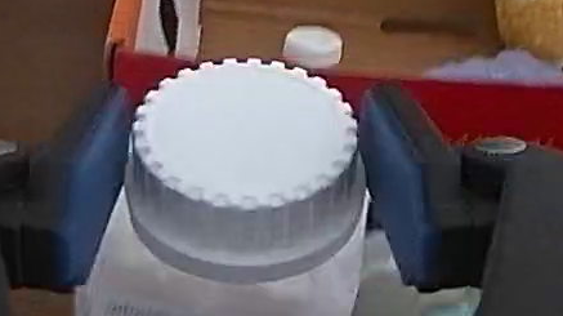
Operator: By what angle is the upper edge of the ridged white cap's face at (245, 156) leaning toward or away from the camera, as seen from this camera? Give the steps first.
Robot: Normal (right, down, forward): x=0.02, y=-0.71, z=-0.71
Result: away by 45 degrees
